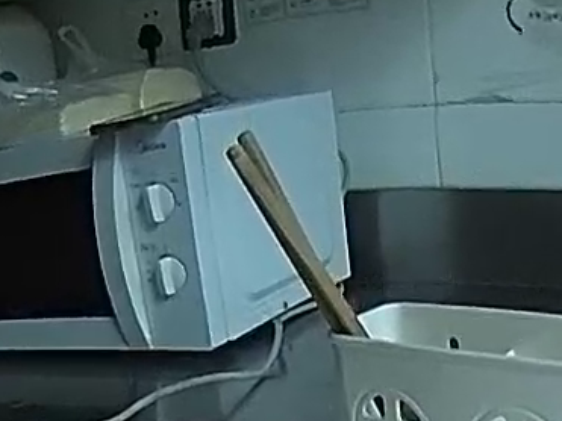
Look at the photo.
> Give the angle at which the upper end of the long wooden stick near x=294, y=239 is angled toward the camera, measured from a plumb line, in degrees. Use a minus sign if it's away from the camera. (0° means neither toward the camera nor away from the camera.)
1
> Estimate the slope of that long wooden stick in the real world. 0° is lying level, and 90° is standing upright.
68 degrees.
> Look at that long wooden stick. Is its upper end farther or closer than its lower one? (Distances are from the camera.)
Closer.
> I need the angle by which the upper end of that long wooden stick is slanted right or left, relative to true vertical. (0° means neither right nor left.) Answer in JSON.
{"direction": "left", "degrees": 22}
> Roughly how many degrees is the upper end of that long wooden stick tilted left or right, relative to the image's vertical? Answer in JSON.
{"direction": "left", "degrees": 31}
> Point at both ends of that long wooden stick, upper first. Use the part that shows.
x=233, y=137 and x=354, y=342
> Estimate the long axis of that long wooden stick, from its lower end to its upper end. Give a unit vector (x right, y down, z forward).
x=-0.50, y=-0.86, z=-0.14
